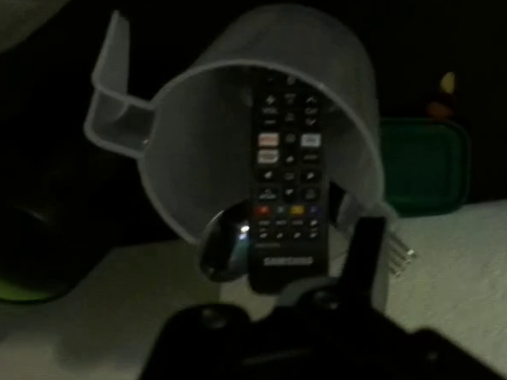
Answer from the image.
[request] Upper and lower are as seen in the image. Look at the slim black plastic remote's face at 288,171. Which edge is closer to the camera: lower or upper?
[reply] lower
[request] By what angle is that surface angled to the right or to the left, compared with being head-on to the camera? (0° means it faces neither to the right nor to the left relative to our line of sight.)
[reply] left by 3 deg
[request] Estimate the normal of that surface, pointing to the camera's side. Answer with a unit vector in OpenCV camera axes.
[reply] (-0.11, -0.22, -0.97)
